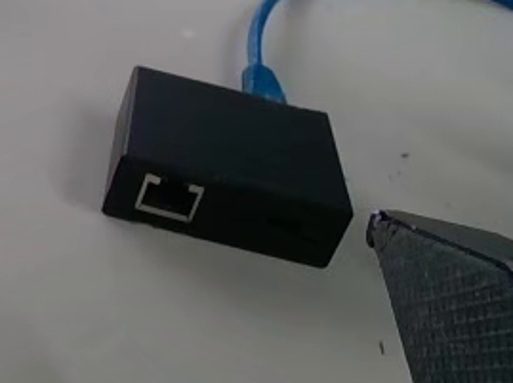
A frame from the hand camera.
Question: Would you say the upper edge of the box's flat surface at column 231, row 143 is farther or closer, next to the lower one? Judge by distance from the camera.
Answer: Farther

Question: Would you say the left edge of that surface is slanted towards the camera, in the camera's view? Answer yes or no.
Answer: Yes

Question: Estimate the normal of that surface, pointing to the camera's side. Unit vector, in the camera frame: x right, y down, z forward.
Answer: x=0.36, y=-0.73, z=-0.58

